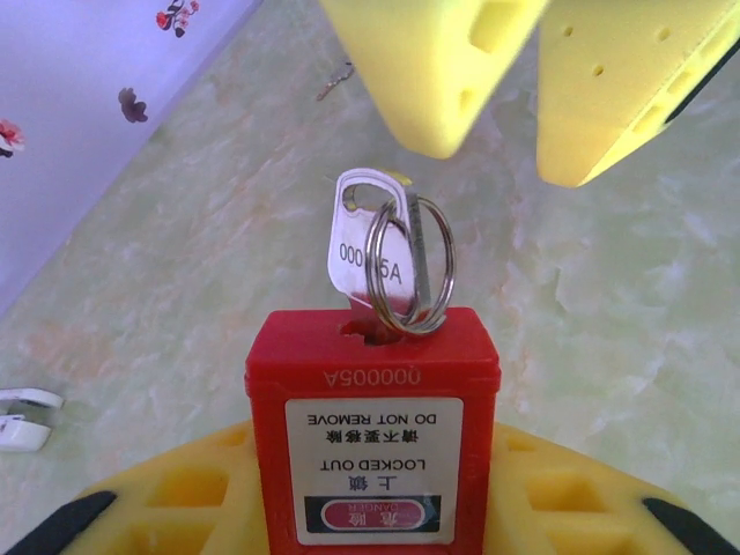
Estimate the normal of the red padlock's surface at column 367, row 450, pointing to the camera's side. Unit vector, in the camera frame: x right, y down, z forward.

(0.00, 0.29, -0.96)

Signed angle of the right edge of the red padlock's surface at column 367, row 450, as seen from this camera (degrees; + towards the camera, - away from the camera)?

0

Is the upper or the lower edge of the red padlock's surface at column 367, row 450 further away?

the lower edge

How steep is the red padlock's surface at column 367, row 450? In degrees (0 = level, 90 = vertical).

55 deg

